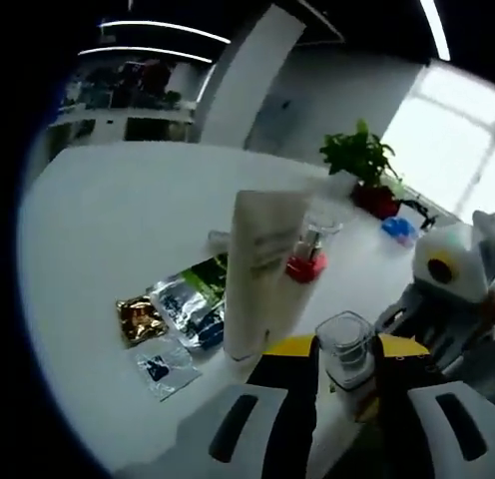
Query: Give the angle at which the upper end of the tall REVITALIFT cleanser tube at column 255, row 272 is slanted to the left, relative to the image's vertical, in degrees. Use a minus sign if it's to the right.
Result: -10
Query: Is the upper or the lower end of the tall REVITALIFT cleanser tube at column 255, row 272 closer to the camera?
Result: Upper
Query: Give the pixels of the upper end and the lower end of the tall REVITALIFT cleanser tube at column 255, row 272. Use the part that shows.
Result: column 276, row 183 and column 244, row 361
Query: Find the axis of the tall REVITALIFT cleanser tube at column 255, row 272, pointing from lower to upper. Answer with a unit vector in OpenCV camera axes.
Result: [0.16, -0.85, -0.49]
